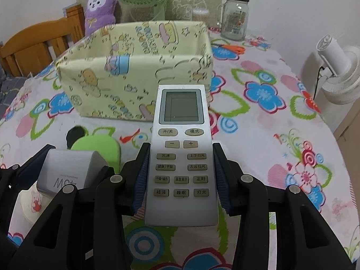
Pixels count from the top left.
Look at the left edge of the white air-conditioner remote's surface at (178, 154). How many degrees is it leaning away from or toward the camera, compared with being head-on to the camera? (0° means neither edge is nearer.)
4 degrees away
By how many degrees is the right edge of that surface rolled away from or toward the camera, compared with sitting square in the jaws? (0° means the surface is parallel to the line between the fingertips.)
3 degrees toward
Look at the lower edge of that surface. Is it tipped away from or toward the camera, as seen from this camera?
toward
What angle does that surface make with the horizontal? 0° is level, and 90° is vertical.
5 degrees
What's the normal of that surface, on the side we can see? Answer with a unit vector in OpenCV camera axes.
x=-0.05, y=-0.53, z=-0.85
